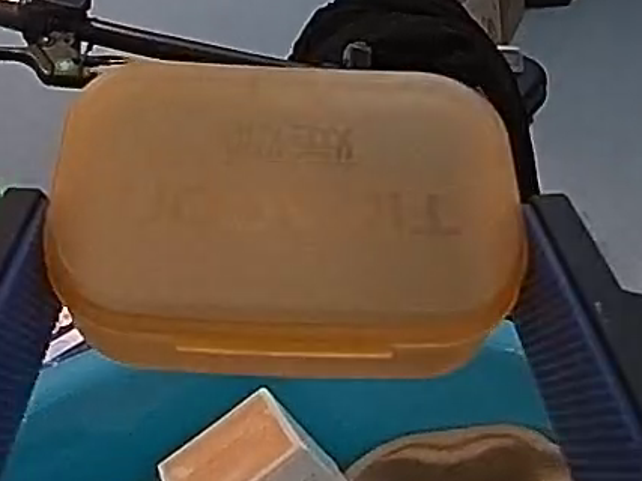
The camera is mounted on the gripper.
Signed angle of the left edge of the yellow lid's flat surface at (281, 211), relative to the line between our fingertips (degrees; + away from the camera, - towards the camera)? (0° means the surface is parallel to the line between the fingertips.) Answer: 3
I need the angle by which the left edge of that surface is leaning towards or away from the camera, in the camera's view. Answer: 3° away from the camera
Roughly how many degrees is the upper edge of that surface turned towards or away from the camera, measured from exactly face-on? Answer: 21° away from the camera
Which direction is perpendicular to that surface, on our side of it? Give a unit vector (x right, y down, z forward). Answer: [-0.01, -0.33, -0.95]
